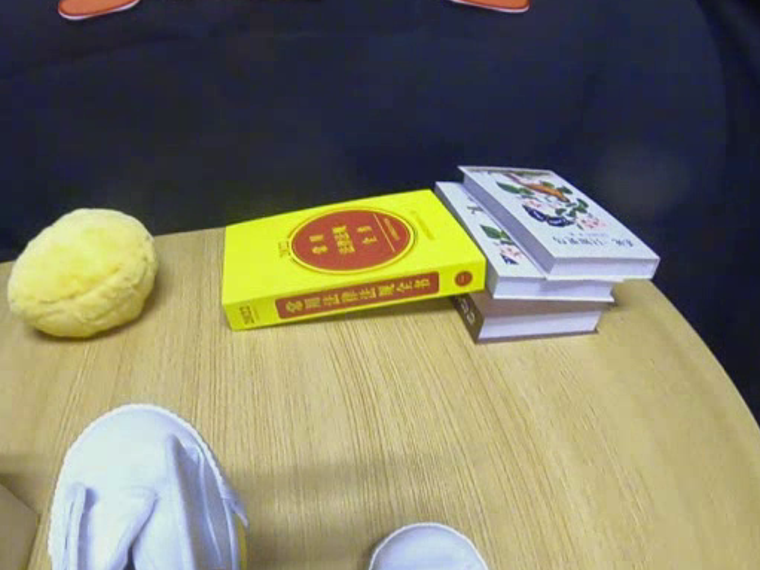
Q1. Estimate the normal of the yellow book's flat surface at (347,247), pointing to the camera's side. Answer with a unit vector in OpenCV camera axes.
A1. [-0.07, -0.78, -0.62]

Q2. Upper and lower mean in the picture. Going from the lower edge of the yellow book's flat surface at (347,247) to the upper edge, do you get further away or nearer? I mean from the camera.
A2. further away

